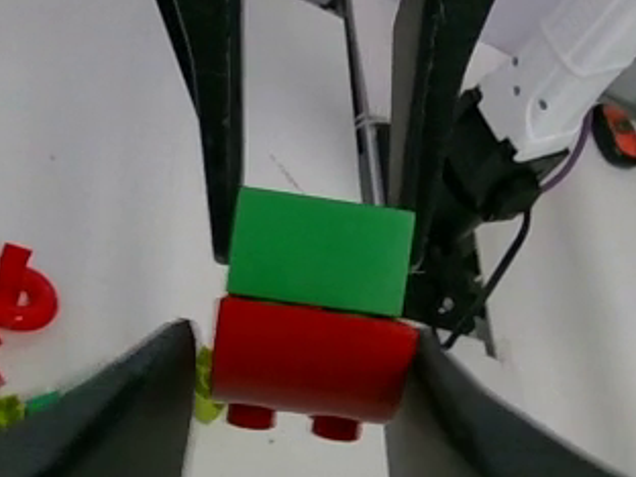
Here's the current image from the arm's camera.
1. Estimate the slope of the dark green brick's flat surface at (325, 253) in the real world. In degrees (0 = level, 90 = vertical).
43 degrees.
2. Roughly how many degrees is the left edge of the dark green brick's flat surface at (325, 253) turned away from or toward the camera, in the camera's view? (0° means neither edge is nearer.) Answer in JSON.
{"direction": "toward", "degrees": 6}
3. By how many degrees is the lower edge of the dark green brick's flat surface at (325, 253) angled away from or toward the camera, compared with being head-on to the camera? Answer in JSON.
{"direction": "away", "degrees": 1}
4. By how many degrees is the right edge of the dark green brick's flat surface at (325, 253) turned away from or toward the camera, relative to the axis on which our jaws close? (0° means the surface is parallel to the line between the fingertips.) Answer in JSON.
{"direction": "away", "degrees": 6}
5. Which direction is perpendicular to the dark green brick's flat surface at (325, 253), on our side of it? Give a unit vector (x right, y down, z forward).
(0.09, 0.01, -1.00)
